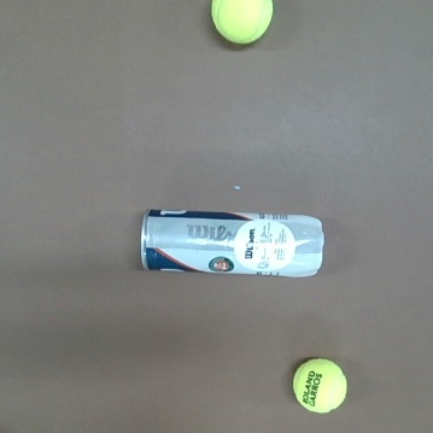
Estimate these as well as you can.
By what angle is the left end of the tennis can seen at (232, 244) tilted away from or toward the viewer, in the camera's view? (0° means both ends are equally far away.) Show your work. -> Ends: left (141, 239); right (323, 248)
Axis, right to left (right, down, forward): [-1.00, -0.05, 0.00]
Result: 2° toward
